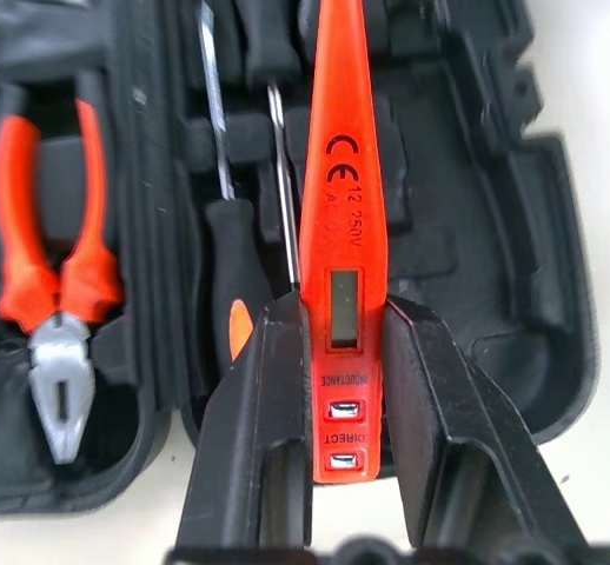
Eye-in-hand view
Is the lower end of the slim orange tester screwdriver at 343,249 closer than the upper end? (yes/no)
no
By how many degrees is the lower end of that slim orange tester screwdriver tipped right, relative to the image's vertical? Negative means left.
1
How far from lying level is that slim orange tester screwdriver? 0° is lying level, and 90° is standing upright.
24°
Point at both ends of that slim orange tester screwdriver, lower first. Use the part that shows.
346,482 and 339,0
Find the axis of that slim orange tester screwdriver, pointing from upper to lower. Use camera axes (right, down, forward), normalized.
(0.03, 0.97, 0.24)
